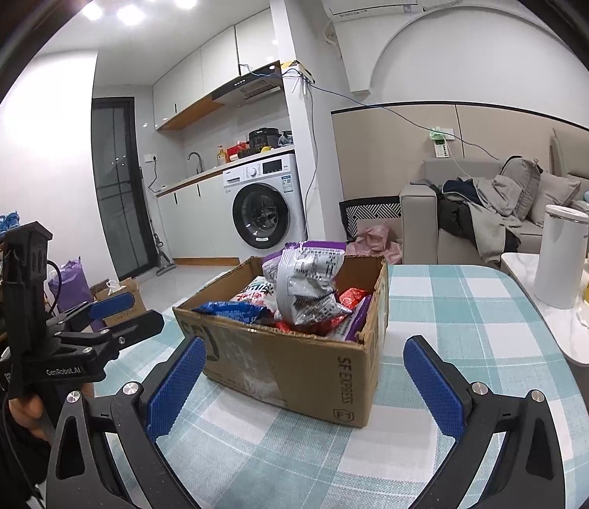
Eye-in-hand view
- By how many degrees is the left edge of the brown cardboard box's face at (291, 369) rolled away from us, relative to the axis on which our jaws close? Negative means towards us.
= 24
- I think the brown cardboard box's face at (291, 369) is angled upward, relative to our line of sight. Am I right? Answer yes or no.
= no
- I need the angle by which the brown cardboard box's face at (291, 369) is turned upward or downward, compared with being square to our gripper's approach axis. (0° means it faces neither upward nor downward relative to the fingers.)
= 12° down
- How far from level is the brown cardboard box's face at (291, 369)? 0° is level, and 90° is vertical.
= 89°
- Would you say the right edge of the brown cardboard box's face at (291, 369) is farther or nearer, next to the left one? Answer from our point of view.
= nearer
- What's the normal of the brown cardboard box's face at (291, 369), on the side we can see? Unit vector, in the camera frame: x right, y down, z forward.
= (-0.45, 0.36, -0.82)
